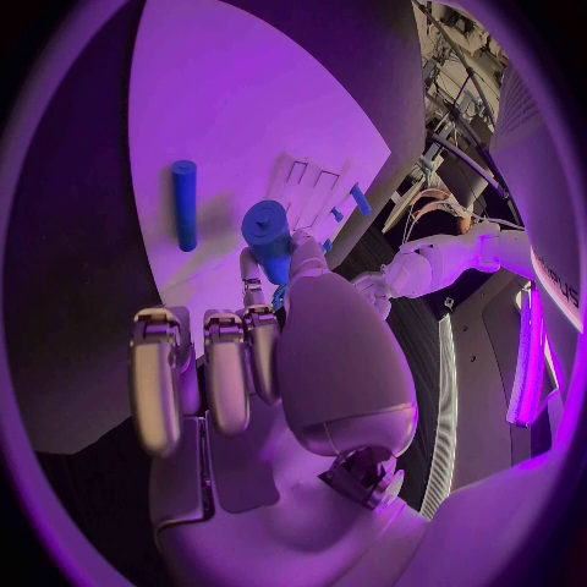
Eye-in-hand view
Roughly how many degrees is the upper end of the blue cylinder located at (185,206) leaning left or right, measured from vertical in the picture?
Left by 2 deg

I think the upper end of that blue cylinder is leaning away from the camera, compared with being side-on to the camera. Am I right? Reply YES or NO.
NO

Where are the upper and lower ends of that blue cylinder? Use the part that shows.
(184,160) and (188,250)

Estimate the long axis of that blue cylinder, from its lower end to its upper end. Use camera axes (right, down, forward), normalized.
x=0.40, y=-0.52, z=-0.76

